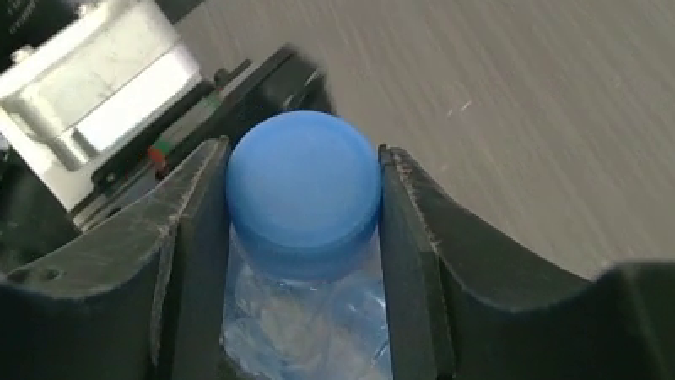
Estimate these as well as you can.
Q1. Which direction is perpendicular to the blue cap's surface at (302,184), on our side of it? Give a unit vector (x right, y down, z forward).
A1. [0.02, -0.37, -0.93]

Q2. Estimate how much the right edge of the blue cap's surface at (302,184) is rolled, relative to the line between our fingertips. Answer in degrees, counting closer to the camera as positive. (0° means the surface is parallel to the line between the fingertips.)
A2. 1

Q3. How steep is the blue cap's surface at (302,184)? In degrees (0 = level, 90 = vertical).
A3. 4°

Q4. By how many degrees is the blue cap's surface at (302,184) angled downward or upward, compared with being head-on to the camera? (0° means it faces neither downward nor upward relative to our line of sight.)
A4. 22° up

